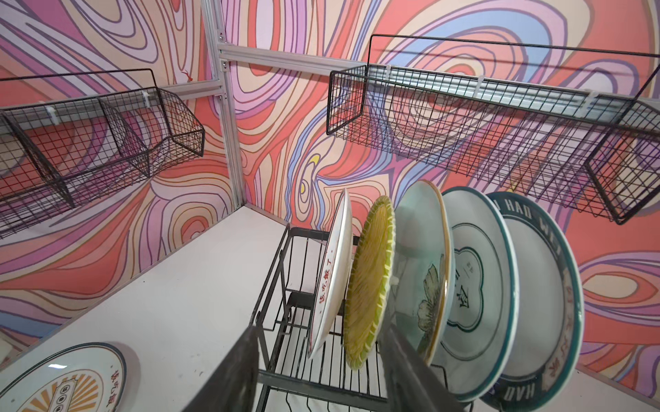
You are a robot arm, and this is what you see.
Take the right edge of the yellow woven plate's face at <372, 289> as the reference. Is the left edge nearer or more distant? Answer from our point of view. more distant
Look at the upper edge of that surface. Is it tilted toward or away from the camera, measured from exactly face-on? away
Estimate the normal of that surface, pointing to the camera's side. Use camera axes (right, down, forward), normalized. x=-0.96, y=-0.26, z=0.01
